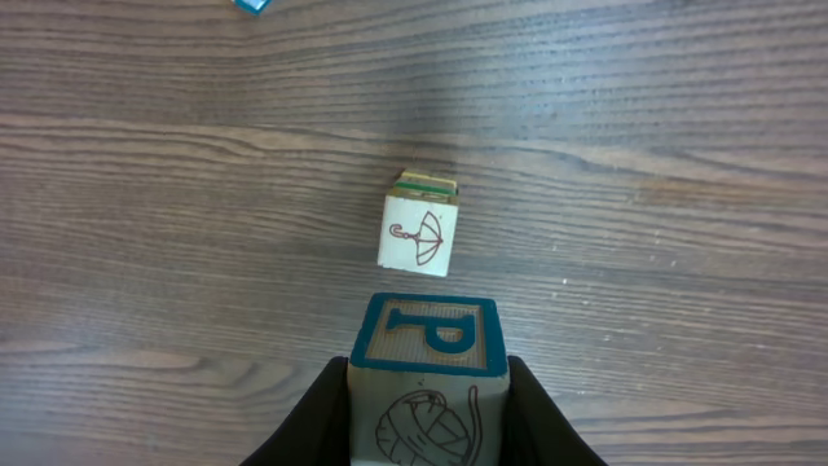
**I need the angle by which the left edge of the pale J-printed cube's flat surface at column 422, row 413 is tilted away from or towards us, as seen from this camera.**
5° away

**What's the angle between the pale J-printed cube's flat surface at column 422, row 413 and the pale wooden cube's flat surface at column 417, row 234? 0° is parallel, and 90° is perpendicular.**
2°

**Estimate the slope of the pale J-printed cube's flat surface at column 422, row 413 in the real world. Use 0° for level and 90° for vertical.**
2°

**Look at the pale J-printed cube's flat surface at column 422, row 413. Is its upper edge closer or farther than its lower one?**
closer

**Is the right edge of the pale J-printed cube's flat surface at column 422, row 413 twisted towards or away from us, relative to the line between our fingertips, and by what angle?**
5° towards

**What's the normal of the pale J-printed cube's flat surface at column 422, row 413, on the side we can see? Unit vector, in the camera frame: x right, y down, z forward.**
x=-0.09, y=0.20, z=-0.98

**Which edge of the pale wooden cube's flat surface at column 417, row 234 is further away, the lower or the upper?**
lower

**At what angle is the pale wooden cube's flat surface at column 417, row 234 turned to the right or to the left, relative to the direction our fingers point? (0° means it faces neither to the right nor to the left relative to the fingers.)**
7° left

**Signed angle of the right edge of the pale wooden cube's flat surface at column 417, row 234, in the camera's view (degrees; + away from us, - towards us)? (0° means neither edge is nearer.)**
-7

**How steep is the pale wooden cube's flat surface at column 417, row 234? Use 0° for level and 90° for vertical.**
3°

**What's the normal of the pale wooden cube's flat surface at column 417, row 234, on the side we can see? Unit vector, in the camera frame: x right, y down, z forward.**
x=-0.13, y=0.20, z=-0.97

